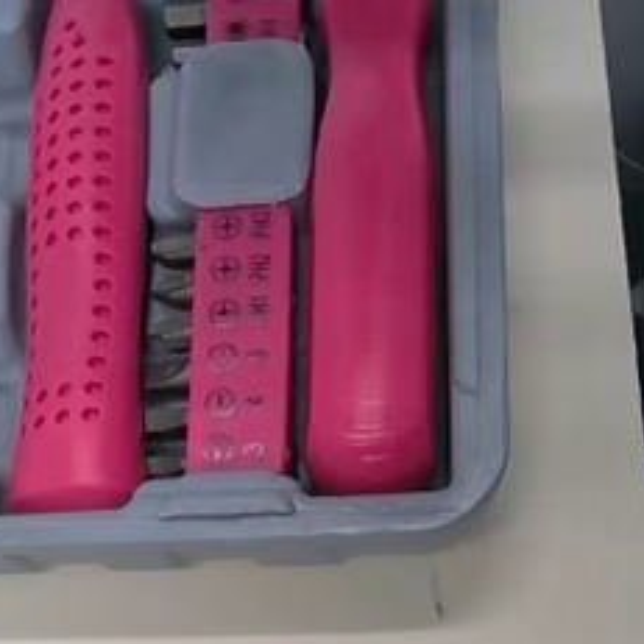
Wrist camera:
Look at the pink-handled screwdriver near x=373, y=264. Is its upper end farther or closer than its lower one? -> Farther.
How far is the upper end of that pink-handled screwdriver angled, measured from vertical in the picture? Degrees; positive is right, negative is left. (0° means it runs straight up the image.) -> 1
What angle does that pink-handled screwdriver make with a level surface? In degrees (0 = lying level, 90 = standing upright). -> 2 degrees.
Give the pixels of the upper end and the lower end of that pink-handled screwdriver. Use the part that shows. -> x=377, y=0 and x=370, y=494
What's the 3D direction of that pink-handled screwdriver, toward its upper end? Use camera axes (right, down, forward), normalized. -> x=0.02, y=-0.88, z=0.48
